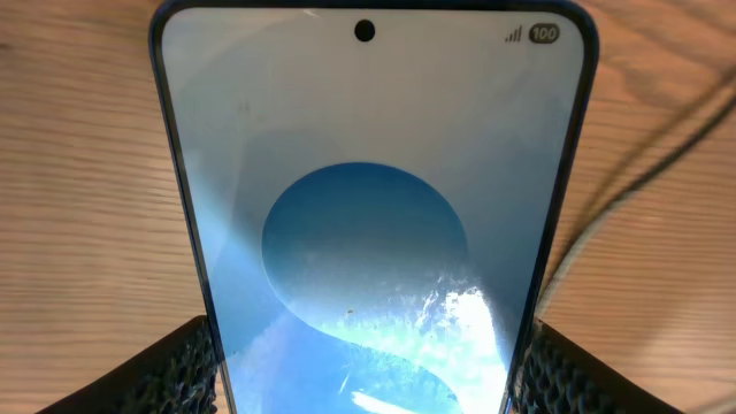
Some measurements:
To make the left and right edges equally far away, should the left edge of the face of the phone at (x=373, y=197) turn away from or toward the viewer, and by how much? Turn it 2° toward the viewer.
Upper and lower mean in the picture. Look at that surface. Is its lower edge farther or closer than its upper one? Farther.
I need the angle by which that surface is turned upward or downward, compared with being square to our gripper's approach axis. 2° up.
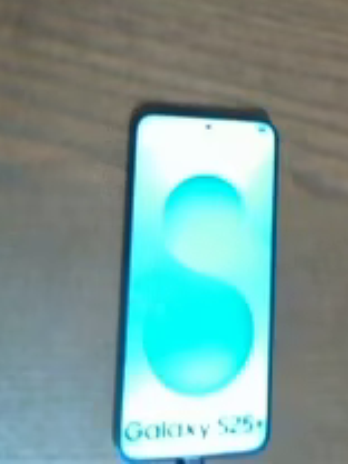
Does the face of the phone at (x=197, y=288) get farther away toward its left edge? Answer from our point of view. No.
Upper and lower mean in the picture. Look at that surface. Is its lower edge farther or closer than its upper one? Farther.
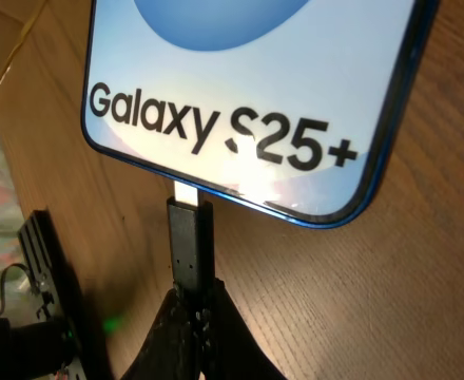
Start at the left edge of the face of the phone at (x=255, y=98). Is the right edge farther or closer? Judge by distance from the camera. Closer.
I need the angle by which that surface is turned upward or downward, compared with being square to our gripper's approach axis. 18° up.
